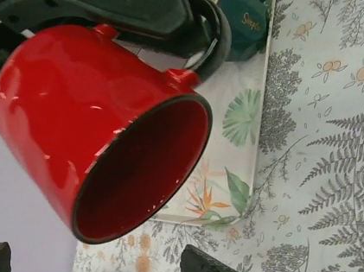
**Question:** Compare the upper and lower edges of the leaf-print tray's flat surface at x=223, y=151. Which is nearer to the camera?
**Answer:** lower

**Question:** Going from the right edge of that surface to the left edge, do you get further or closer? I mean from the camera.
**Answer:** further

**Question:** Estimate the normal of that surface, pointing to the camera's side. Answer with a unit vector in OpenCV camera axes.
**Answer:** x=-0.70, y=-0.21, z=-0.68

